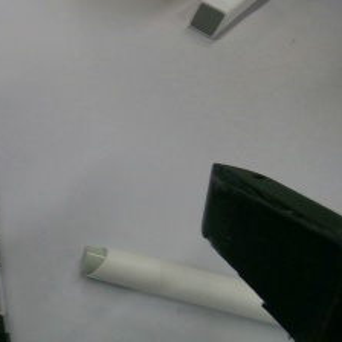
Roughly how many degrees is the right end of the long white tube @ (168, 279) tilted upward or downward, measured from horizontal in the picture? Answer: 14 degrees downward
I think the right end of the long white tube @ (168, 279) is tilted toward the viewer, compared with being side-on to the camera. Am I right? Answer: no
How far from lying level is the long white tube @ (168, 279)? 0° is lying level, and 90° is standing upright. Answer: 1 degree
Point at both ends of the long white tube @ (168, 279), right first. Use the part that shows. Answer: (278, 307) and (81, 258)
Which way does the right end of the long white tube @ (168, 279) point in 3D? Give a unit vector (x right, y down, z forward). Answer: (0.91, 0.22, 0.34)
